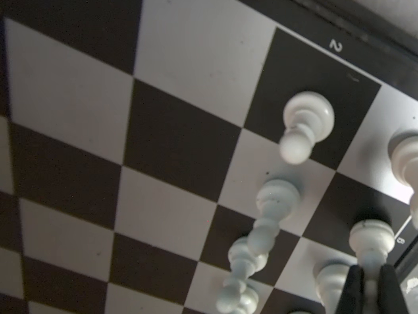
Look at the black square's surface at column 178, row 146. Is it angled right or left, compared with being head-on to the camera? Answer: Left
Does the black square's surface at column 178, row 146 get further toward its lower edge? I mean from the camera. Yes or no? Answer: Yes
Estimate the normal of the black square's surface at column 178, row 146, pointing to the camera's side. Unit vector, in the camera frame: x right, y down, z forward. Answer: [-0.47, 0.51, -0.72]
